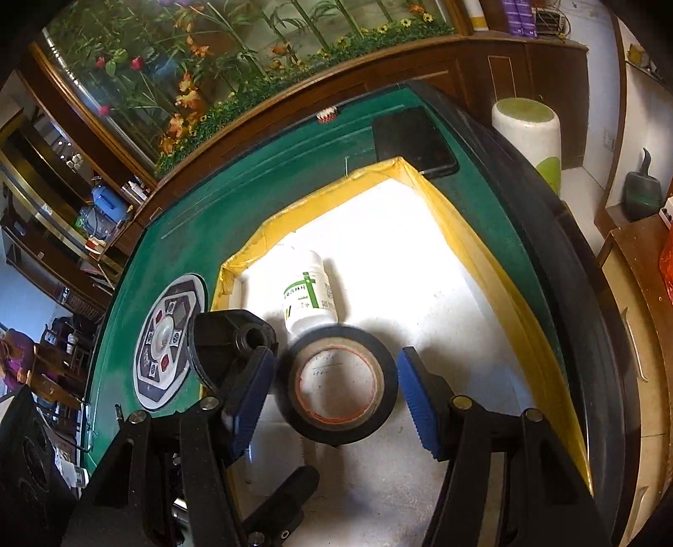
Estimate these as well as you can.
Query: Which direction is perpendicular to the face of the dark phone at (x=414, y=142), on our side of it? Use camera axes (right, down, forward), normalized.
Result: [-0.45, -0.52, -0.73]
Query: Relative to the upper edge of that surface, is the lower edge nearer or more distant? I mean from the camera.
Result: Nearer.
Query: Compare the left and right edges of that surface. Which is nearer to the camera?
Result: Right.
